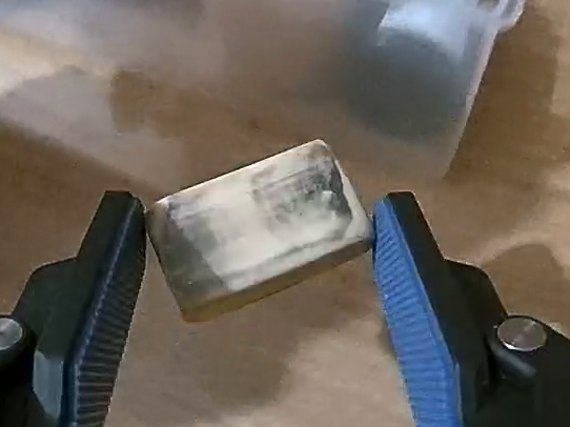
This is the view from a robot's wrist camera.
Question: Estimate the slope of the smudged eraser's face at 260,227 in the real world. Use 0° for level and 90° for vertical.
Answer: 10°

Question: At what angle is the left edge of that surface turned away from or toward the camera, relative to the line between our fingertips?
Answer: 0°

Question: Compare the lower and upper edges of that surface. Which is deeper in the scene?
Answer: Upper

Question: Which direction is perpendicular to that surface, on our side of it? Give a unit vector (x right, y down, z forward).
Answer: x=0.05, y=-0.41, z=-0.91

